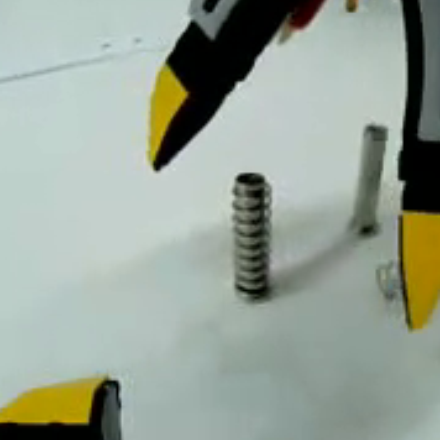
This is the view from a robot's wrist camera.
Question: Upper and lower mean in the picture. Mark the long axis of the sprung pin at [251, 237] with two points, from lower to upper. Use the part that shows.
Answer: [252, 300] and [252, 174]

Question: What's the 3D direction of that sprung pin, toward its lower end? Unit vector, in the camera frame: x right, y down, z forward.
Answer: x=0.02, y=0.82, z=0.57

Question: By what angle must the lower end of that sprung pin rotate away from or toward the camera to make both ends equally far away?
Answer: Turn it 37° toward the camera

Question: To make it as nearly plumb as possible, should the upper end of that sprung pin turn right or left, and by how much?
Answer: Turn it 1° left

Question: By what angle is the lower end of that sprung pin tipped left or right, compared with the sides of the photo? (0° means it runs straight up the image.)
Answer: 0°

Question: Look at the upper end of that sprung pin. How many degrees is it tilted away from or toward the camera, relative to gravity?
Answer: 1° away

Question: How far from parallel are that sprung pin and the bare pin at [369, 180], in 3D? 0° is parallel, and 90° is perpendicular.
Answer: 2°

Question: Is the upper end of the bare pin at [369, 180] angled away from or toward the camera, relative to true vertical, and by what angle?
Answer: 0°

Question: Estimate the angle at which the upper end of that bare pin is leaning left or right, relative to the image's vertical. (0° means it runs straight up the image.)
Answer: 7° right

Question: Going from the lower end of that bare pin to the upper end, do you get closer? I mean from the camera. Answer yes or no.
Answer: Yes

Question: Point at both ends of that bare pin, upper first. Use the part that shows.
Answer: [376, 124] and [362, 236]

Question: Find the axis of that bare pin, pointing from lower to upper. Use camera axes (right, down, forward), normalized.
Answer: x=-0.05, y=-0.80, z=-0.59

